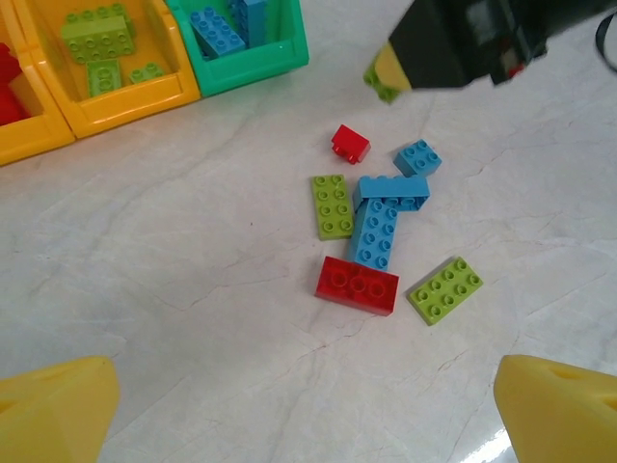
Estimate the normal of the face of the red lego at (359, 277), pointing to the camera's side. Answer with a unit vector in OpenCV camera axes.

(0.07, -0.34, -0.94)

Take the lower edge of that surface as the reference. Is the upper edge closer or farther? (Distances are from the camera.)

farther

